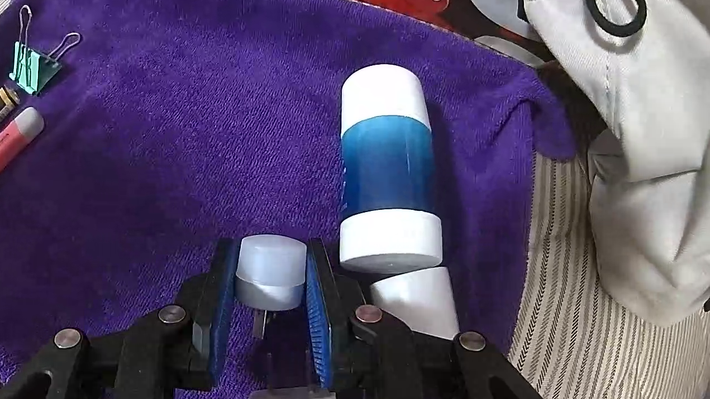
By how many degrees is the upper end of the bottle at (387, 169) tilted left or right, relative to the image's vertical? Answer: 3 degrees left
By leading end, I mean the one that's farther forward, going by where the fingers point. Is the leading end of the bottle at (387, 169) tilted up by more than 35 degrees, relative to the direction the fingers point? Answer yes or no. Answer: Yes
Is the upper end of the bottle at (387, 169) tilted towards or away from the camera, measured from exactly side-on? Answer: Away
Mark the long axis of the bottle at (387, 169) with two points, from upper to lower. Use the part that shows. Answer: (378, 64) and (390, 274)
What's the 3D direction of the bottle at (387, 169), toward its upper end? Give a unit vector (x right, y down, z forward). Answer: x=0.00, y=-0.93, z=0.37
